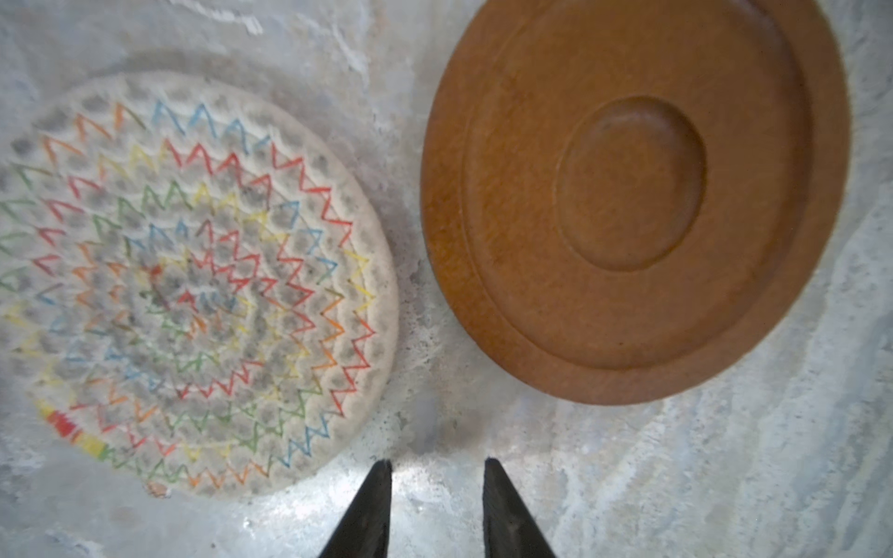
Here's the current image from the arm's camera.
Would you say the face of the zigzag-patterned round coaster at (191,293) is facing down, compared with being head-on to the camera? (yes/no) Yes
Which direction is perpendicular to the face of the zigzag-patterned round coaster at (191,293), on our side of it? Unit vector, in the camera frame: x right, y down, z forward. (0.12, 0.14, -0.98)
